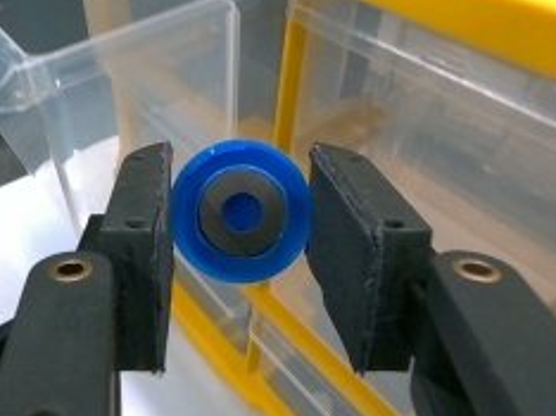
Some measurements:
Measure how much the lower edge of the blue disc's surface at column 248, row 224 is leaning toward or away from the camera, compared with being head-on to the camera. 12 degrees away
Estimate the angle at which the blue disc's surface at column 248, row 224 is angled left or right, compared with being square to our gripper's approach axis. 1 degree right
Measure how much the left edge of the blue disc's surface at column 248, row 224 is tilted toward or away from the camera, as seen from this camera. 7 degrees toward
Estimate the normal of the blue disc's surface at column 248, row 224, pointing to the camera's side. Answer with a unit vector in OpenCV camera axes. x=0.18, y=0.18, z=-0.97
